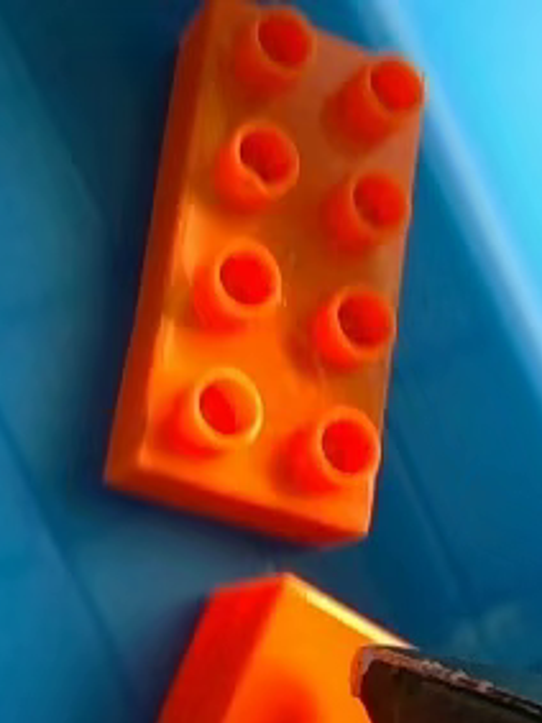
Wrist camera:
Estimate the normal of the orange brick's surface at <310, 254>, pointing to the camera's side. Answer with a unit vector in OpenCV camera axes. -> [0.49, -0.32, -0.81]
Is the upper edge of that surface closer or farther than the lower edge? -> farther
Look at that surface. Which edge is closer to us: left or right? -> left
